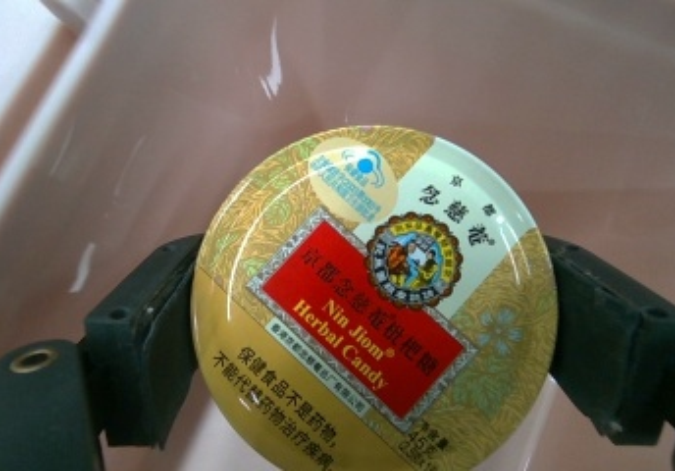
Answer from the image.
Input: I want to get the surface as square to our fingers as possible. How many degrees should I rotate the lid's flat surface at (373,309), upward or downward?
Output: Turn it down by 20°
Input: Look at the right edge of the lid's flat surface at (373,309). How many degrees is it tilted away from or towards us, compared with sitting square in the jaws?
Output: Towards by 2°
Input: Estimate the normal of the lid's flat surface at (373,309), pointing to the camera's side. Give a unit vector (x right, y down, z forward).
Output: x=0.00, y=-0.03, z=-1.00
